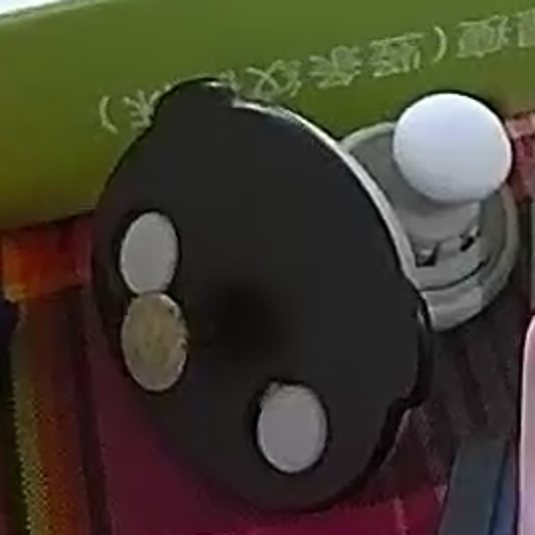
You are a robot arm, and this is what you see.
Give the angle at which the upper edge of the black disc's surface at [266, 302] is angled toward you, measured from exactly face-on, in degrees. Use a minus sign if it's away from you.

2

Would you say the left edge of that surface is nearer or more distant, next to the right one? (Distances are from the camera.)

more distant

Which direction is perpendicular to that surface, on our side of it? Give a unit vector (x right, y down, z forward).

(-0.59, 0.01, -0.81)

